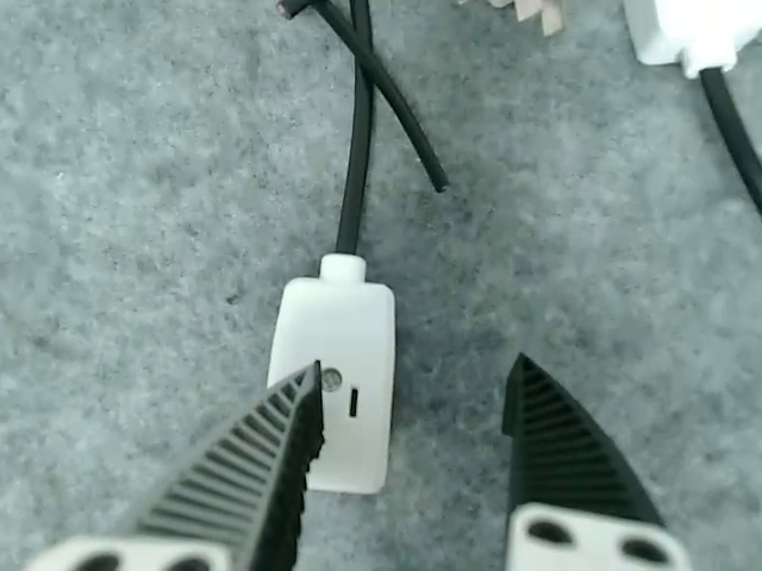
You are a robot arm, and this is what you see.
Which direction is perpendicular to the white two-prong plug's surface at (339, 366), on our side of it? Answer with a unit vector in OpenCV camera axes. x=-0.01, y=-0.01, z=-1.00
